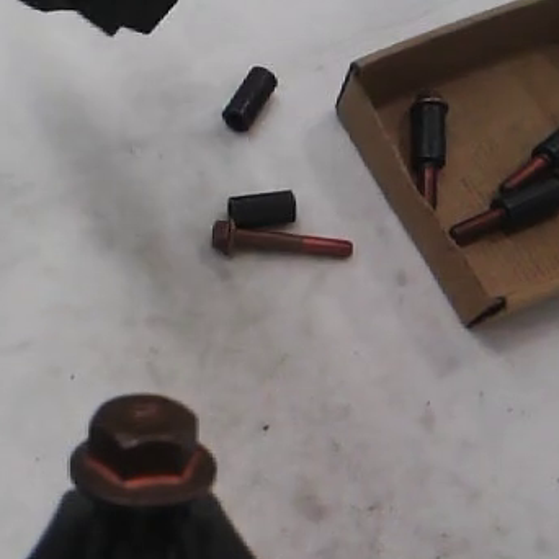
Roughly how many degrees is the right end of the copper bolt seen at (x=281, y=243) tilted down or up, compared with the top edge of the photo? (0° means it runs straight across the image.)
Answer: 5° down.
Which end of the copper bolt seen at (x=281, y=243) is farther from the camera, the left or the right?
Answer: Right.
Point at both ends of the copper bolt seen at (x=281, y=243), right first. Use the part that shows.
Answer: (x=352, y=249) and (x=212, y=237)
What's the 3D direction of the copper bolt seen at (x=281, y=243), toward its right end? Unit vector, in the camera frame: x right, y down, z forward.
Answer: [0.98, 0.09, 0.20]
